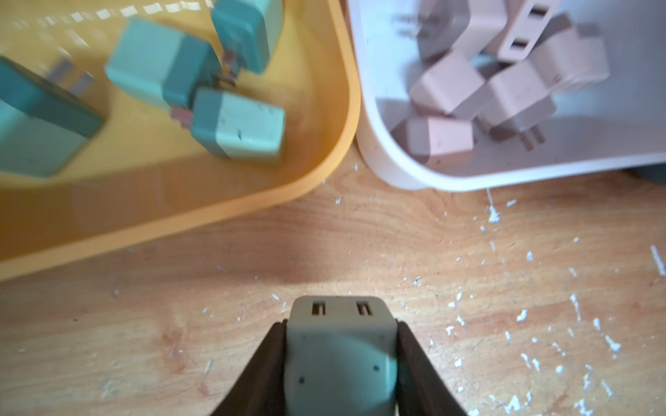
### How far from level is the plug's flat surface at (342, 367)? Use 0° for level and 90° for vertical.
6°

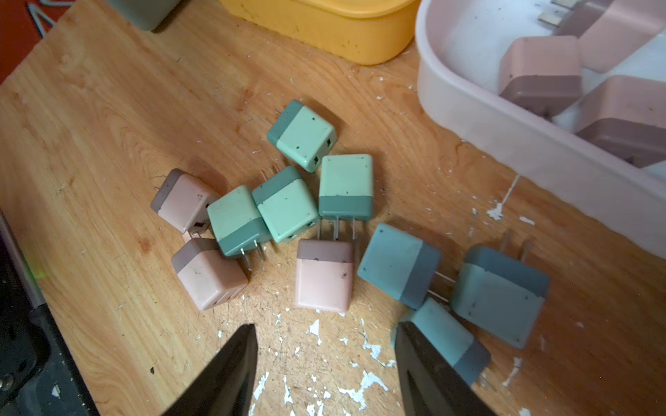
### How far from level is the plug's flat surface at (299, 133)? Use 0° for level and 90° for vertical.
3°

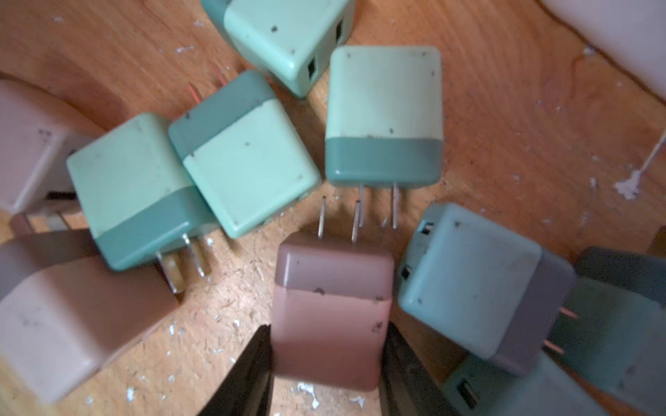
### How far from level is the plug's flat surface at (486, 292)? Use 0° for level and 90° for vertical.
1°

